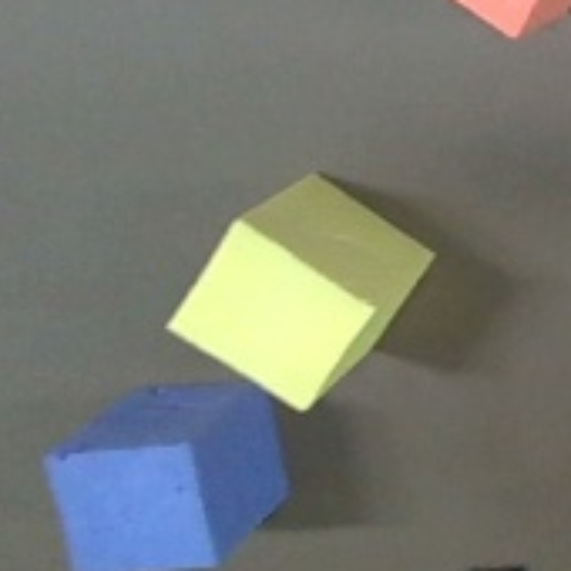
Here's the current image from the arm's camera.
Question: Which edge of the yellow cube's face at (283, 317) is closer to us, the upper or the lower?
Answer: the upper edge

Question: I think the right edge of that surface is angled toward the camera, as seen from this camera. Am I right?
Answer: yep

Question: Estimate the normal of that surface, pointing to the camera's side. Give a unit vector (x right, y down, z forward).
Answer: [-0.48, 0.37, -0.80]

